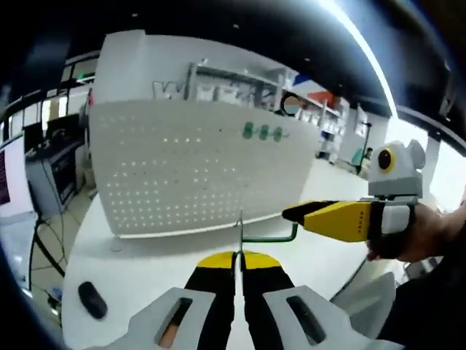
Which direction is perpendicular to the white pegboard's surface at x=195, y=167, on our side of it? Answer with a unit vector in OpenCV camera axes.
[0.41, 0.40, -0.82]
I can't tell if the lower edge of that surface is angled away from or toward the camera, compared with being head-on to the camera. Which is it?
away
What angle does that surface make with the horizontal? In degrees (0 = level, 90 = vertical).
90°
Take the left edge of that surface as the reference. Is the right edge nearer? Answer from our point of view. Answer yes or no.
no
